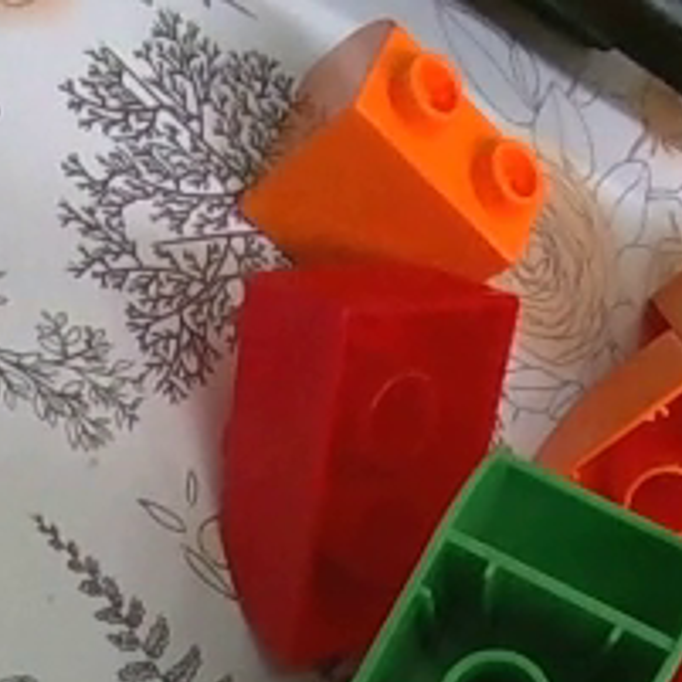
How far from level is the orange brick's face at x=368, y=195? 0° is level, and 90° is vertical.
90°

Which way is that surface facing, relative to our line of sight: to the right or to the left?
to the left

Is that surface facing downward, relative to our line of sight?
yes

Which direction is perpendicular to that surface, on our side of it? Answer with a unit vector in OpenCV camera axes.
[-0.36, 0.66, -0.65]

